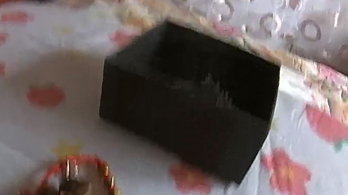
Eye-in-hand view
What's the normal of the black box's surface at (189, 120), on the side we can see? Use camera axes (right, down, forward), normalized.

x=-0.36, y=0.45, z=-0.82

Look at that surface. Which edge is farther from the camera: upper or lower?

lower

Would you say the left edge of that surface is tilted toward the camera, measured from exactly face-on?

no

